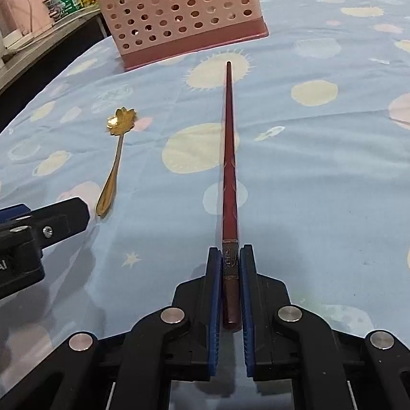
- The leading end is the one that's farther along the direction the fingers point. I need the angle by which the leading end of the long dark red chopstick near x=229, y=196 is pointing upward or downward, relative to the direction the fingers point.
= Up by 29°
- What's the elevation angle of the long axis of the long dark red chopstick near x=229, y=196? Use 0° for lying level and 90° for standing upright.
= 3°
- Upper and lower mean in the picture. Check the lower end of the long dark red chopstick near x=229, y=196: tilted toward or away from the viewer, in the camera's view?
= Toward
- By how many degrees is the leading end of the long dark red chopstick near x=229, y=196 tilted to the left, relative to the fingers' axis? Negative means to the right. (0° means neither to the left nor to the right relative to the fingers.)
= 1
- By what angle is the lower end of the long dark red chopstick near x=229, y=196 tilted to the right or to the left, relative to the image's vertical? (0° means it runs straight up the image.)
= Right by 1°
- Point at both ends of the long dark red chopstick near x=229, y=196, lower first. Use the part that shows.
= x=231, y=330 and x=228, y=61
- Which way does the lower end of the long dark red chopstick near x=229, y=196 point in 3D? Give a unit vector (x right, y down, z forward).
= [-0.05, 0.74, -0.67]
